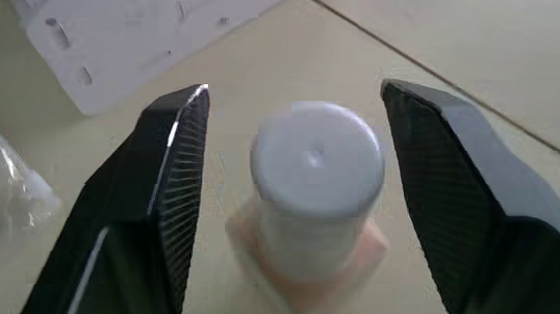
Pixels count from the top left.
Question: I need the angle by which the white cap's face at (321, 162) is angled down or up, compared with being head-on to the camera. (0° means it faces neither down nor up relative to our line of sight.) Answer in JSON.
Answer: {"direction": "up", "degrees": 24}

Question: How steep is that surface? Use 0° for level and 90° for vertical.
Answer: 5 deg.

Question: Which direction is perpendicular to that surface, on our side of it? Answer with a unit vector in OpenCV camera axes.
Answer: x=-0.06, y=-0.41, z=-0.91

